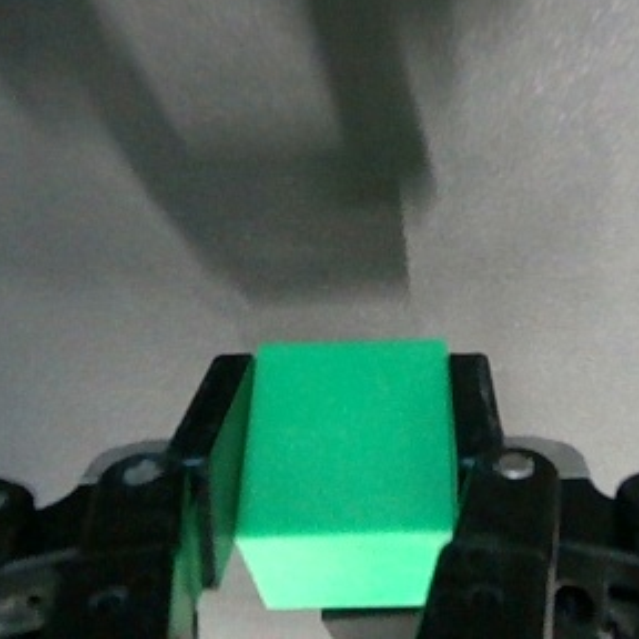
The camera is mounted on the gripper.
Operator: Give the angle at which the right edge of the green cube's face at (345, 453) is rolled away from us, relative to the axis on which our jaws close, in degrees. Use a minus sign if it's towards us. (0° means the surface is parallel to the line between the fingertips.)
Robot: -2
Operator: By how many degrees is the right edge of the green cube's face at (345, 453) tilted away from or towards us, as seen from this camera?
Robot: Towards by 7 deg
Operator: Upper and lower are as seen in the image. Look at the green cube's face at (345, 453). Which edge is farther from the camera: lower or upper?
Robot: Upper
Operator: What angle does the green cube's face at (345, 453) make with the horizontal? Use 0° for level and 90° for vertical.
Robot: 90 deg
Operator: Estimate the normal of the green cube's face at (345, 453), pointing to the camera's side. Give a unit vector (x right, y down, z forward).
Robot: [-0.13, -0.56, -0.82]
